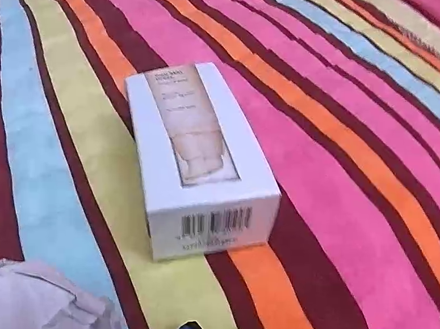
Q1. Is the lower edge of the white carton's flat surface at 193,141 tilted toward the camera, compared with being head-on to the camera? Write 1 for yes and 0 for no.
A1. 1

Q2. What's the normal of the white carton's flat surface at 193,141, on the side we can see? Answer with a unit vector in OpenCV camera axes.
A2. x=0.04, y=-0.69, z=-0.72

